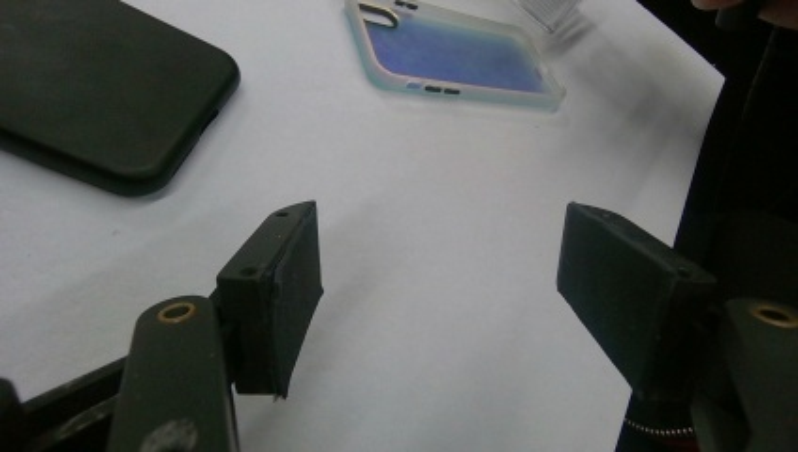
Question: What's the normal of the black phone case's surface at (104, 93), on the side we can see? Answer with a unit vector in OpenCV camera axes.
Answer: [0.42, -0.45, -0.79]

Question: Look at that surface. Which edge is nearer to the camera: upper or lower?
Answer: lower

